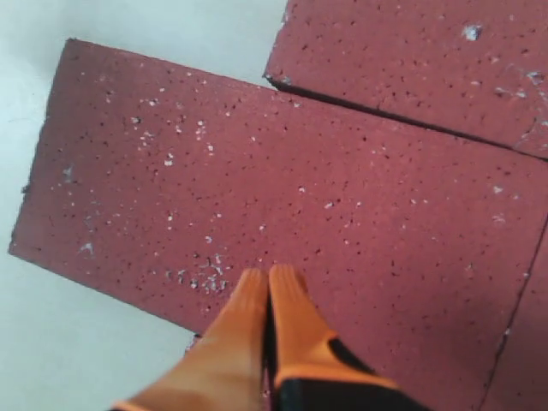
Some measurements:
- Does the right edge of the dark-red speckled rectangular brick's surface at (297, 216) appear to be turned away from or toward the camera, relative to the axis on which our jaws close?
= toward
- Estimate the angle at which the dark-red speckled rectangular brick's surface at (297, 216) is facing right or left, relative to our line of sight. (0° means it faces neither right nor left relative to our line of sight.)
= left by 11°
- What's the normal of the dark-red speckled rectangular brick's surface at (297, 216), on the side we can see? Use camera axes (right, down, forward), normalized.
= [-0.24, 0.03, -0.97]
